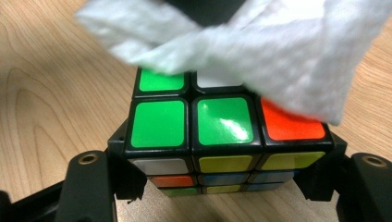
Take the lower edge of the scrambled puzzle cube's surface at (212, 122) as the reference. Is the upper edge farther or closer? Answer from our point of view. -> Farther
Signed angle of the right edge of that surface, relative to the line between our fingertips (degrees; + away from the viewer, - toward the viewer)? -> -3
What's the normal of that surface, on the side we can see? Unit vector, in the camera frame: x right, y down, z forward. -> [-0.05, -0.49, -0.87]
